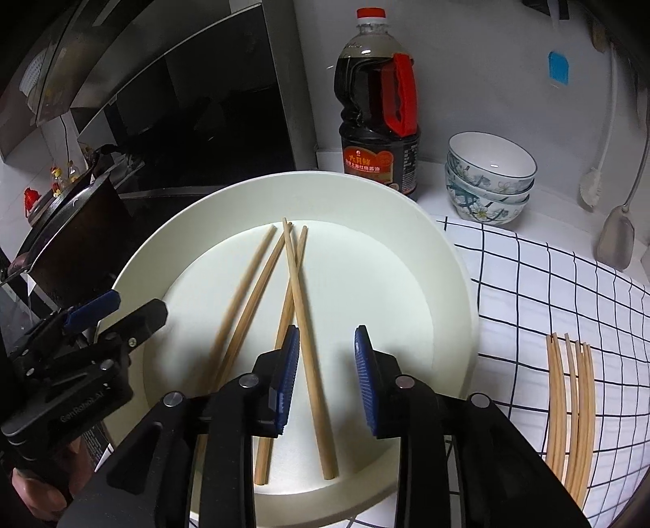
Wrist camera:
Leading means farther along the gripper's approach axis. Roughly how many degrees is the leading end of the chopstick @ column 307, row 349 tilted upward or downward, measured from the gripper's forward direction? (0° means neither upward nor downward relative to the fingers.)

up by 36°

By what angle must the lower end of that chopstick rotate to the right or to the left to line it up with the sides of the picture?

turn it left by 11°

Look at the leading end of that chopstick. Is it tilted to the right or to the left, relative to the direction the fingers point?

left

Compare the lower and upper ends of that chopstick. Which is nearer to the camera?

lower

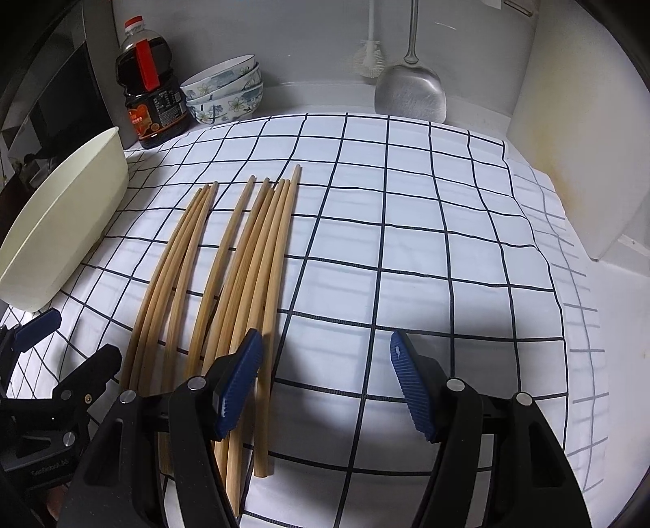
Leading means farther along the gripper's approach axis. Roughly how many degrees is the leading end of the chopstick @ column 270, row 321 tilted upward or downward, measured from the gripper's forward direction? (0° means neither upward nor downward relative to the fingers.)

up by 42°

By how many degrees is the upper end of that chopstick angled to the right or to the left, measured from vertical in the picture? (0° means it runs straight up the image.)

right by 7°

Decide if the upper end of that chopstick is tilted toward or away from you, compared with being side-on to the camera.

away

